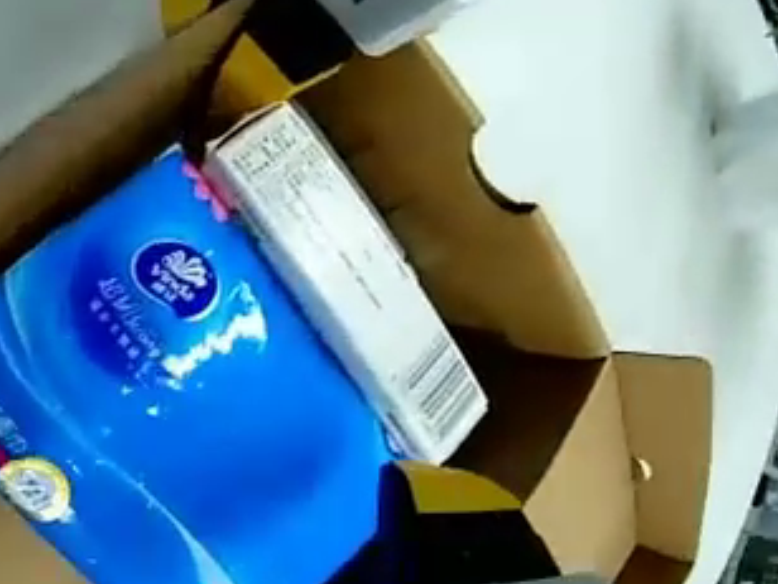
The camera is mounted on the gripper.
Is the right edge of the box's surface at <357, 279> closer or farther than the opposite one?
Farther
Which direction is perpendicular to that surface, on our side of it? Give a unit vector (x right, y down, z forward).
x=0.58, y=-0.05, z=-0.81
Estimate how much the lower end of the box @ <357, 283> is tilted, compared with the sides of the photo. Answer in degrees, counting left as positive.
-33
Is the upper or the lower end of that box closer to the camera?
Upper
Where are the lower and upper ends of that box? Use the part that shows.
<457, 451> and <245, 121>
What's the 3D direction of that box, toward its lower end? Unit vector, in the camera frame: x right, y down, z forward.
x=0.51, y=0.80, z=0.32
